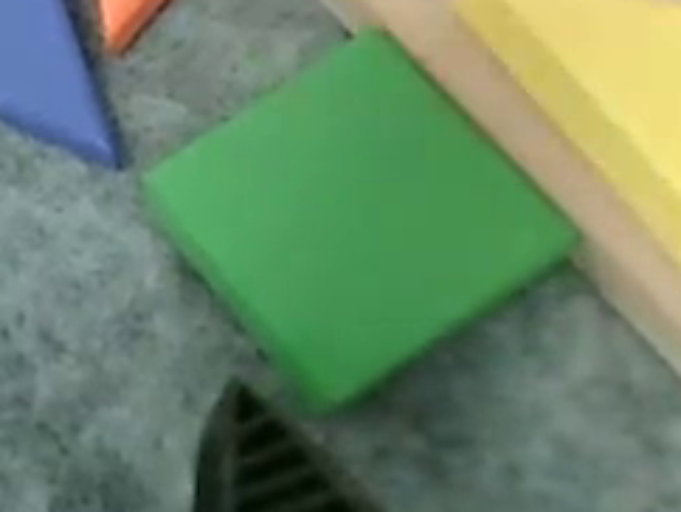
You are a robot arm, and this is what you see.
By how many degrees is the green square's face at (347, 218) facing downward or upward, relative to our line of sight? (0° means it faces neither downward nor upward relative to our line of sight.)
up by 21°

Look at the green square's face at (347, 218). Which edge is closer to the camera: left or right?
left

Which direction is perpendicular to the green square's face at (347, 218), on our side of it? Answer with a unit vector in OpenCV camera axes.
x=0.16, y=-0.33, z=-0.93

